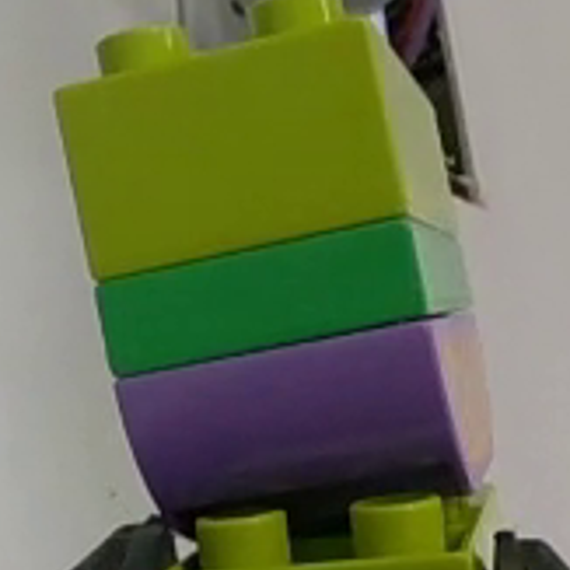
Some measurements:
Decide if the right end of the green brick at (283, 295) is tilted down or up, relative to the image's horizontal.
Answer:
up
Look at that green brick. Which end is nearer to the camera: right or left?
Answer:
right
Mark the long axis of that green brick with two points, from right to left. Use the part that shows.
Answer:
(460, 256) and (103, 335)
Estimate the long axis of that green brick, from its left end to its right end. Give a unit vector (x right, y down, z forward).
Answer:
(0.96, -0.22, -0.16)
